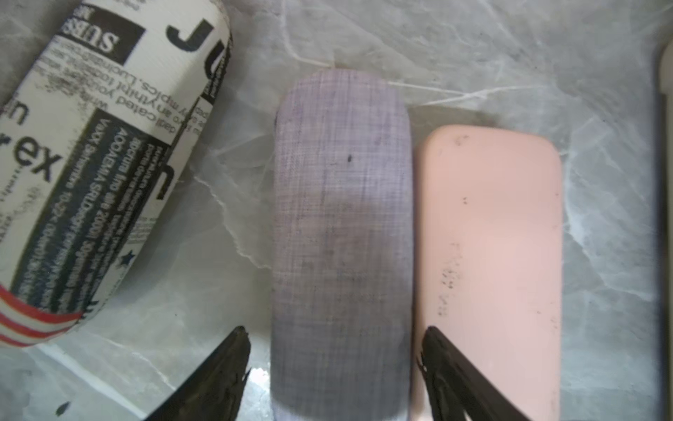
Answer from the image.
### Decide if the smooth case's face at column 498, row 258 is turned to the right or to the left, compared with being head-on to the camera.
Right

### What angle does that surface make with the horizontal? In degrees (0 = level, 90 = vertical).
1 deg

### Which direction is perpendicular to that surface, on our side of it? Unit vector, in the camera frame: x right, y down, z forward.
x=0.10, y=-0.04, z=-0.99

